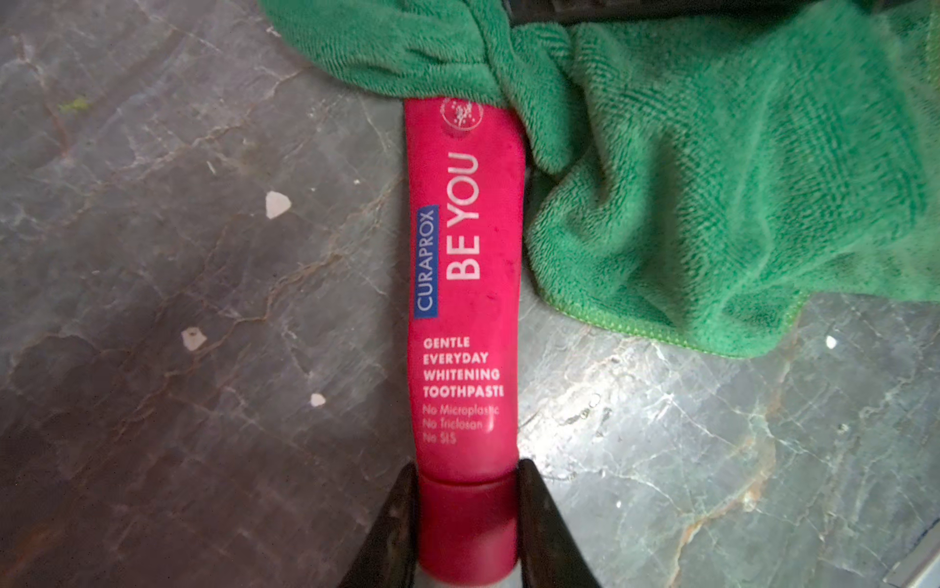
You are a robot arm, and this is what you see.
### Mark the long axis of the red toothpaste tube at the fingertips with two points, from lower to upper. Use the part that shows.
column 468, row 585 and column 460, row 98

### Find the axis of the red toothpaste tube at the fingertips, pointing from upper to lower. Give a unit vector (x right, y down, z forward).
(0.02, 0.98, -0.21)

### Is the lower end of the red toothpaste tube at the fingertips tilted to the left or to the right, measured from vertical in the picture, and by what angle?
to the right by 1 degree

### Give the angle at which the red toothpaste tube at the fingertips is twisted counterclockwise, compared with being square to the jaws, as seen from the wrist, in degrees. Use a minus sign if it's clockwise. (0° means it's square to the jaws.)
1

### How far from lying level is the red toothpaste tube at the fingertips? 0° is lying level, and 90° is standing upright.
7 degrees

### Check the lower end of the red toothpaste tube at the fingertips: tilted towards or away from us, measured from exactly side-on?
towards us

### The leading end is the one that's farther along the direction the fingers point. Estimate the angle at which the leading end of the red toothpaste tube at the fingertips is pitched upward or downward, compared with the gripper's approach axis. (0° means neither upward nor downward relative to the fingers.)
upward by 51 degrees

